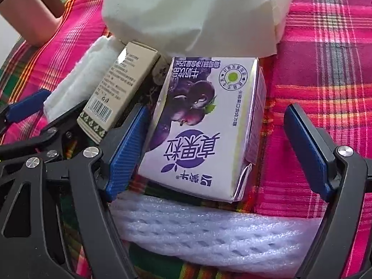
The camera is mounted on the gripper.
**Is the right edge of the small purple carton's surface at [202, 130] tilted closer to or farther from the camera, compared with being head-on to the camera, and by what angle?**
19° closer to the camera

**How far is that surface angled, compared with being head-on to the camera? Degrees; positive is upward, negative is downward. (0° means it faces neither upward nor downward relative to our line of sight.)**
17

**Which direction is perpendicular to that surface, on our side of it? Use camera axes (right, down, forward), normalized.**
x=-0.38, y=-0.25, z=-0.89

